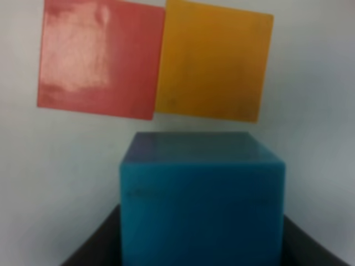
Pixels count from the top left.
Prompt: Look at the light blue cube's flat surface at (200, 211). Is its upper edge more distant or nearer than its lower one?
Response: Nearer

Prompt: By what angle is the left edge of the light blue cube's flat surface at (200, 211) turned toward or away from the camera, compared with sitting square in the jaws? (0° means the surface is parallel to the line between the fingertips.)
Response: 3 degrees toward

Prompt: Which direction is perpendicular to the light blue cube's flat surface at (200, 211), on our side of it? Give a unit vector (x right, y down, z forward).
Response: [0.05, 0.19, -0.98]

